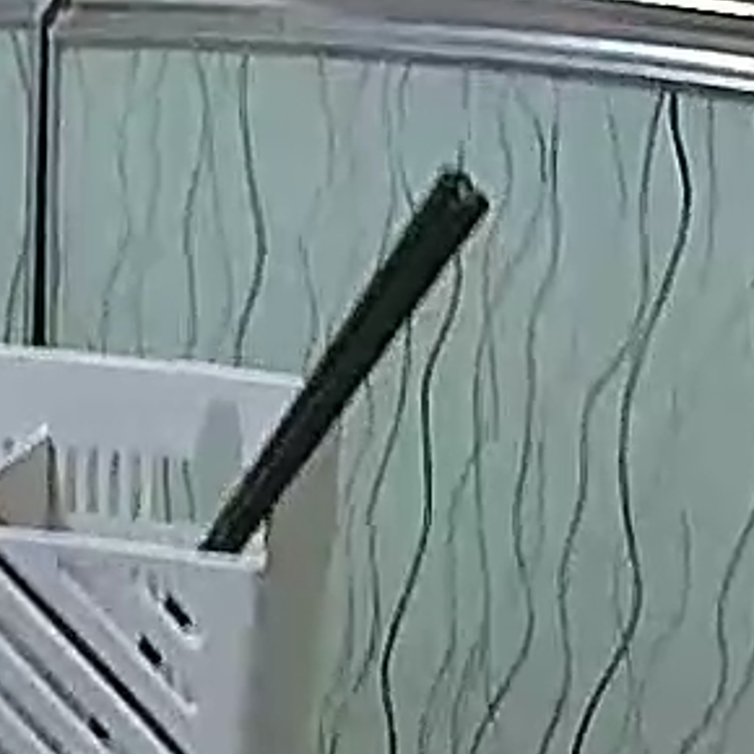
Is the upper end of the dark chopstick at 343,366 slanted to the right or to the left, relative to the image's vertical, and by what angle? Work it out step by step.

Ends: upper 473,177; lower 213,557
Result: 34° right

